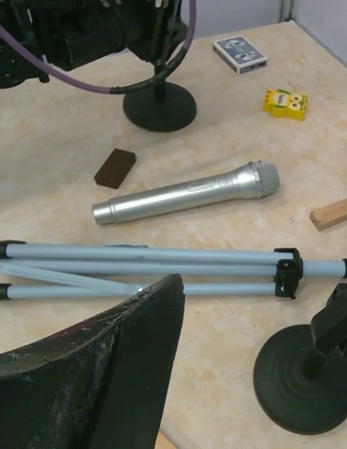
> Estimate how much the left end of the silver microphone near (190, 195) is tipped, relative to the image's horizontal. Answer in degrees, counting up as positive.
-12
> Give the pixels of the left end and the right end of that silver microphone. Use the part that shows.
(93, 216) and (278, 176)
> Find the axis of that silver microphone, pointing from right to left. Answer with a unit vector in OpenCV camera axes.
(-0.97, 0.23, 0.02)
